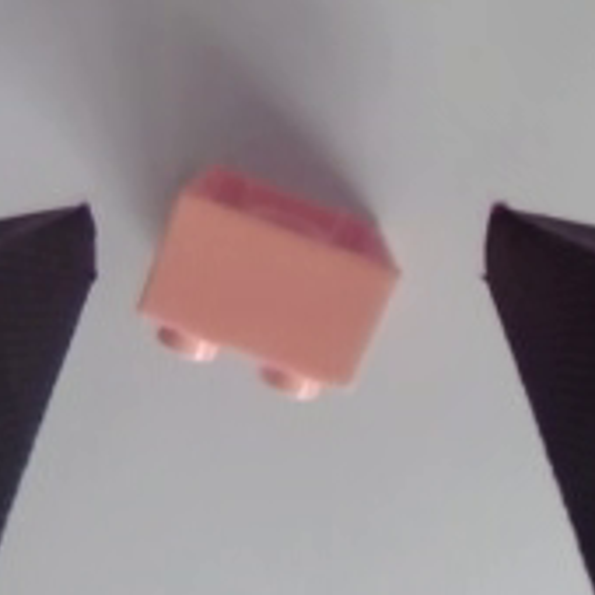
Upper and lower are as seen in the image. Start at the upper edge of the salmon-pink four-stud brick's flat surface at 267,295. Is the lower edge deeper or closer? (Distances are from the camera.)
deeper
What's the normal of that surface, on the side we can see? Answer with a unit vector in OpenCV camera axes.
[-0.04, 0.28, -0.96]
